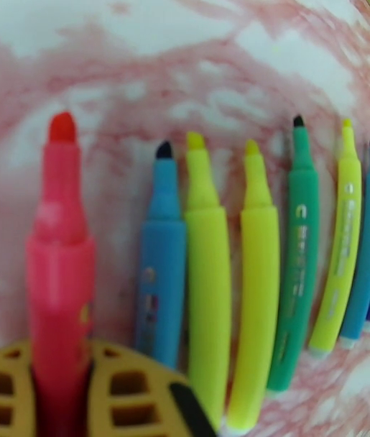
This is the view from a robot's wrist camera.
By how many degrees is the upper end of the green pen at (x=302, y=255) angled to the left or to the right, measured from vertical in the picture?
5 deg right.
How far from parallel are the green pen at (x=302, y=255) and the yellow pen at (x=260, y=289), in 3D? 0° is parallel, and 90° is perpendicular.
8 deg.
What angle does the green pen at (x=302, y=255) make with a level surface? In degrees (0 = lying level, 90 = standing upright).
2 deg.
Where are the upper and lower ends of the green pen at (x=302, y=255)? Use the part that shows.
(x=296, y=115) and (x=274, y=391)
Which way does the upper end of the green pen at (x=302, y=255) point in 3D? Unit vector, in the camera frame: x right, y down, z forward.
(0.06, -0.99, 0.11)
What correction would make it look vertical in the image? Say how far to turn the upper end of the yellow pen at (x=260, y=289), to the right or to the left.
Turn it 2 deg left.
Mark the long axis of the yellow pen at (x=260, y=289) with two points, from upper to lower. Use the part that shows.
(x=249, y=140) and (x=238, y=433)
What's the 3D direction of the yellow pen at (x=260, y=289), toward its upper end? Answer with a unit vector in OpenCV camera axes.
(-0.07, -1.00, 0.06)
